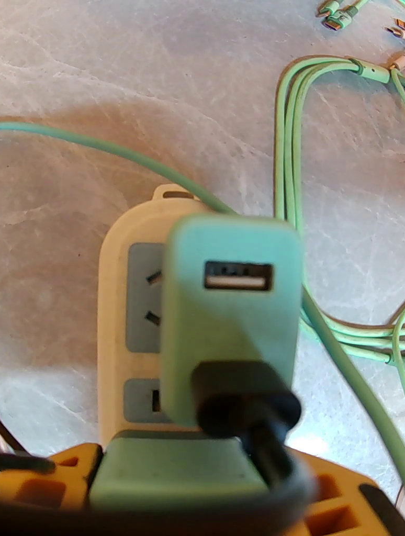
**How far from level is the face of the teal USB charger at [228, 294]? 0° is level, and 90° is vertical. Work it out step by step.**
Normal (right, down, forward): [0.11, 0.03, -0.99]
Up: [0.18, -0.01, -0.98]
Result: 5°.

